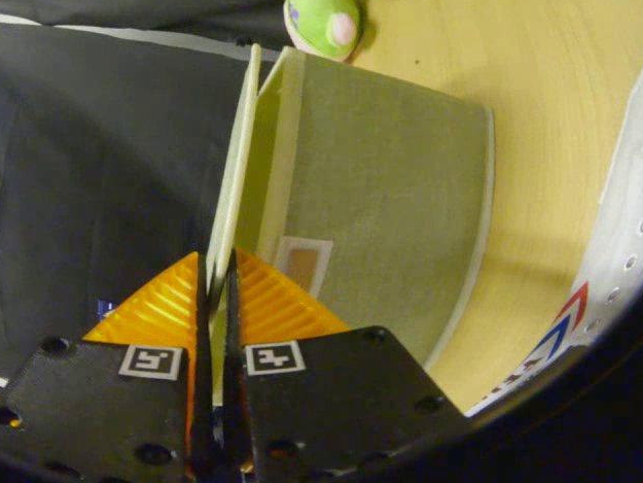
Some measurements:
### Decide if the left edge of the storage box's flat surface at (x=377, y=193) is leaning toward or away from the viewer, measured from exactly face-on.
Toward

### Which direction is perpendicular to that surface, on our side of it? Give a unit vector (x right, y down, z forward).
(0.43, 0.20, -0.88)

